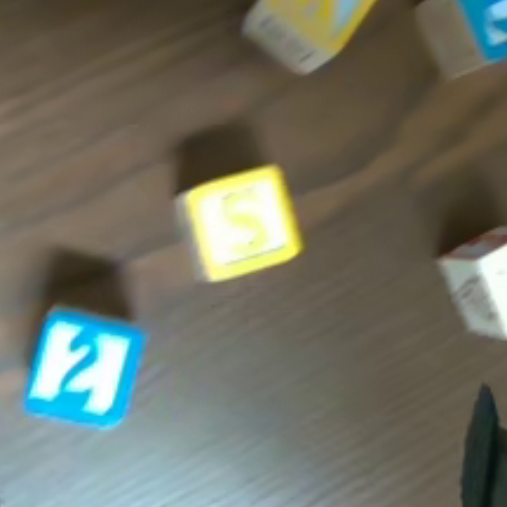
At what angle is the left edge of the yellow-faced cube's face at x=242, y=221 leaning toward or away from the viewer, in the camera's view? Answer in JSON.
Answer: {"direction": "toward", "degrees": 10}
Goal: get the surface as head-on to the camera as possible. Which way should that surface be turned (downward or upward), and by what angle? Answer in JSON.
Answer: {"turn": "none", "degrees": 0}
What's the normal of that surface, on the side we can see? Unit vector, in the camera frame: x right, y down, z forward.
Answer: (0.19, 0.04, -0.98)
